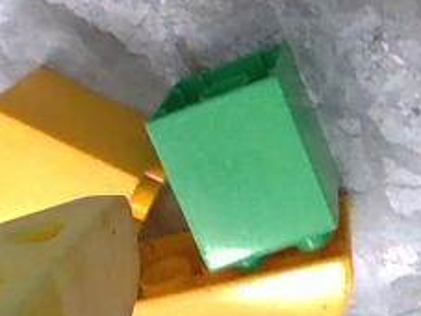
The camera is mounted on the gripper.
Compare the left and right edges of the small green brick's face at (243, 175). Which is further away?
Left
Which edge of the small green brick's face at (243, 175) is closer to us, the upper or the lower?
Upper
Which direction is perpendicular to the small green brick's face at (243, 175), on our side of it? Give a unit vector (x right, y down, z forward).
[-0.18, 0.38, -0.91]
